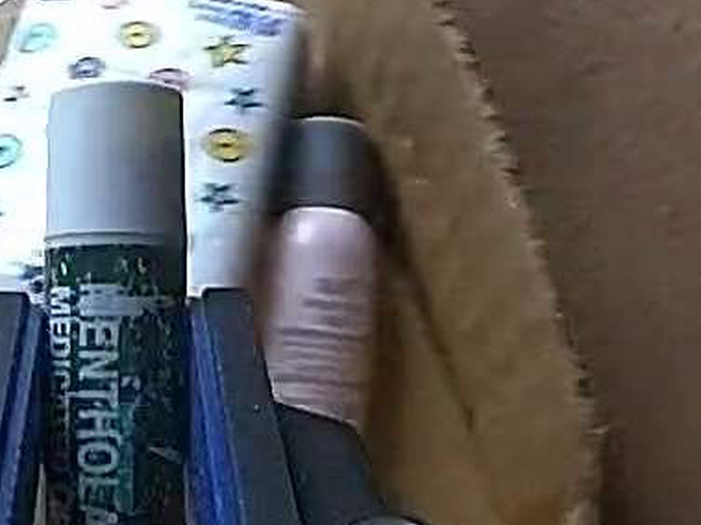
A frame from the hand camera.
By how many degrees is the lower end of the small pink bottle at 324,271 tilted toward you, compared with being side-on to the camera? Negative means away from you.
21

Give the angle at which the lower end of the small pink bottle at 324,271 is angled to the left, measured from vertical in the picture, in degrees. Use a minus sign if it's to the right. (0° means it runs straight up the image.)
4

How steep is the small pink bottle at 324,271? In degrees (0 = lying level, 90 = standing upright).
4 deg

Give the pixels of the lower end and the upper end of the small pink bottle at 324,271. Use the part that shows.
310,424 and 334,117

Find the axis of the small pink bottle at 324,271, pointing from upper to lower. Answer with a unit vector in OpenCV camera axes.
(-0.05, 0.93, -0.35)

